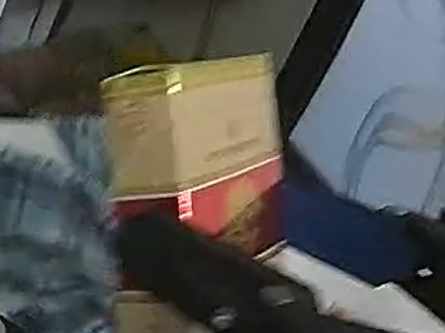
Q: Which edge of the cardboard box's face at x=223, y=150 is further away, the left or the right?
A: right
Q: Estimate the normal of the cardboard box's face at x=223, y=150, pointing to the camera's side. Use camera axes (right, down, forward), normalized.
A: (0.83, -0.05, -0.55)
